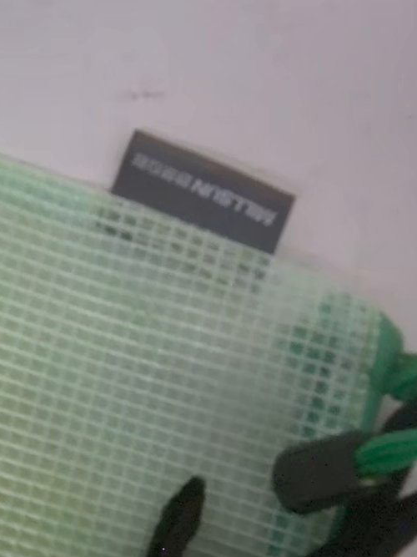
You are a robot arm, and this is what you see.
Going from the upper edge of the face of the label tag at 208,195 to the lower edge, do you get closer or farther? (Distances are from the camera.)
closer

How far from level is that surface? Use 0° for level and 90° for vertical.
1°

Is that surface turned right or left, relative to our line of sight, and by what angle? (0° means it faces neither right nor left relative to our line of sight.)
right by 12°

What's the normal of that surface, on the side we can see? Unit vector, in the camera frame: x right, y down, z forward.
(0.19, -0.33, -0.92)

